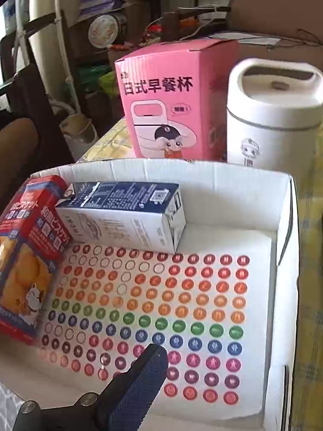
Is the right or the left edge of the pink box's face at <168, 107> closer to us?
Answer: the right edge
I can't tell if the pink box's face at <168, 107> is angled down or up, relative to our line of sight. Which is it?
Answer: down
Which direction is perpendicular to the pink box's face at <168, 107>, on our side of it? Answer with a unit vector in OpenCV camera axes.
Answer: x=-0.44, y=0.70, z=-0.56
